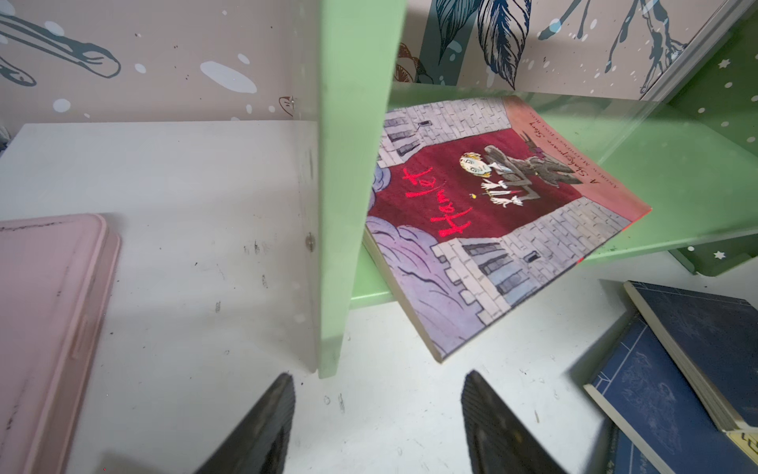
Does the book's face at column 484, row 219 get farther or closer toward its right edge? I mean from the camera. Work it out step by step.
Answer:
Normal (right, down, forward): [0.22, -0.56, -0.80]
Result: farther
